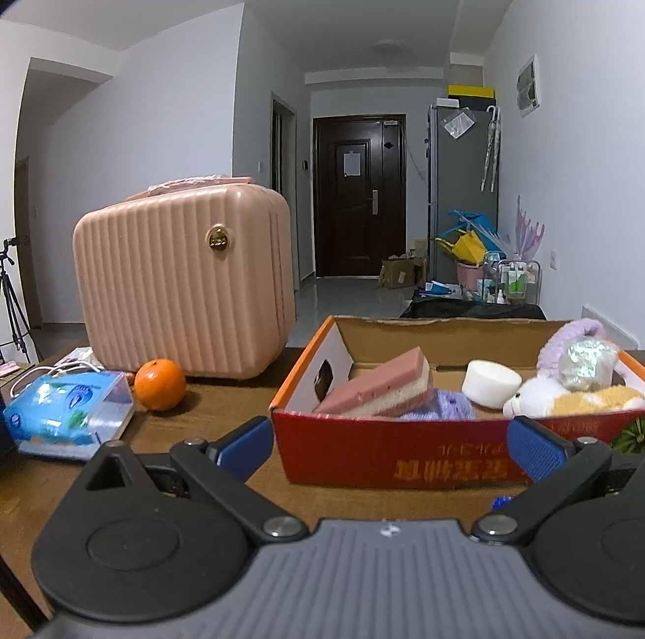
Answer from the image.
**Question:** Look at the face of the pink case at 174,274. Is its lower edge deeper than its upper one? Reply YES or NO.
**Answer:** YES

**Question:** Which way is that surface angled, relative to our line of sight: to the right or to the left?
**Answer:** to the left

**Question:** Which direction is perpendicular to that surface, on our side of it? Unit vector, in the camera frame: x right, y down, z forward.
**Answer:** x=-0.17, y=0.30, z=-0.94

